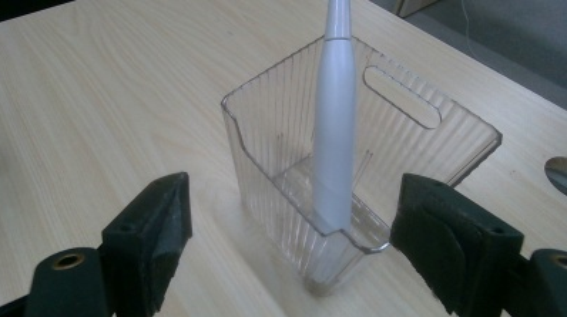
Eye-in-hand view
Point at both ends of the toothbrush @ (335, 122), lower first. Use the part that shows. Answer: (332, 233) and (337, 0)
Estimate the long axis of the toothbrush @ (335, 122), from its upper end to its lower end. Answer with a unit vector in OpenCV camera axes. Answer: (0.00, 1.00, 0.10)
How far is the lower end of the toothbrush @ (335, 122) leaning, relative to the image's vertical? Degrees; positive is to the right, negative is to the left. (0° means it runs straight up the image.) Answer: -1
